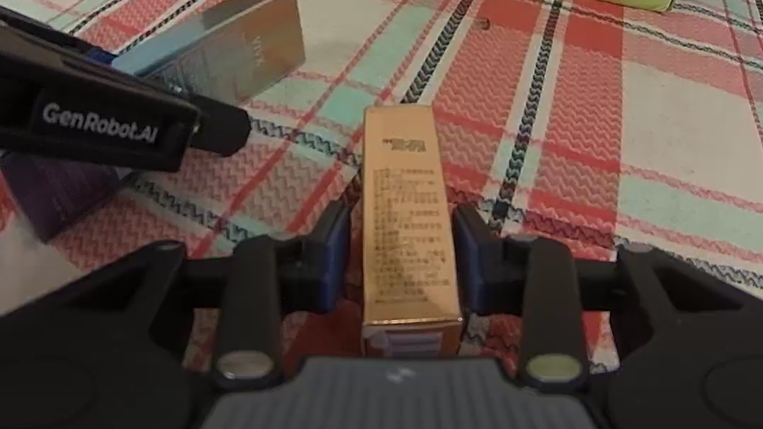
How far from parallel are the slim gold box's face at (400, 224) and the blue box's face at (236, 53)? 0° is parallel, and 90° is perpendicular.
87 deg
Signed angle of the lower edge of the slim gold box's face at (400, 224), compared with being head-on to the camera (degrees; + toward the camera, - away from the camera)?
39
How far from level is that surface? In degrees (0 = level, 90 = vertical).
2 deg
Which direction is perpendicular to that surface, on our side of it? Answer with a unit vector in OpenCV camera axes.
(-0.02, -0.64, -0.77)
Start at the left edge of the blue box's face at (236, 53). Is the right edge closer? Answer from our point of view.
Nope
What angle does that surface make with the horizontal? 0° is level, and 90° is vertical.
85 deg
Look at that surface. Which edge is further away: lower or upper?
Lower
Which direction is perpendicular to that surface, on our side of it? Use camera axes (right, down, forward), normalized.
(0.81, 0.41, -0.42)
